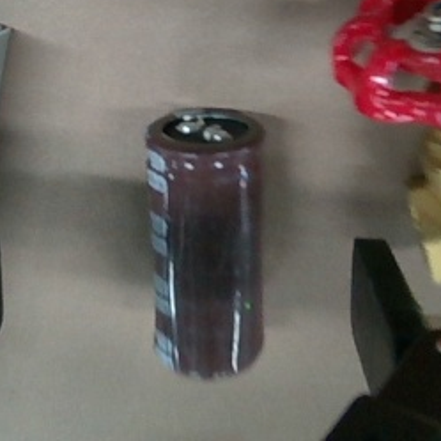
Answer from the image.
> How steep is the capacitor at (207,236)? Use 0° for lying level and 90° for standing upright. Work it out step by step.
Ends: upper (203,108); lower (211,378)
Axis, lower to upper (right, down, forward): (-0.03, -0.90, -0.43)
Up: (-0.10, 0.47, -0.88)
Result: 3 degrees
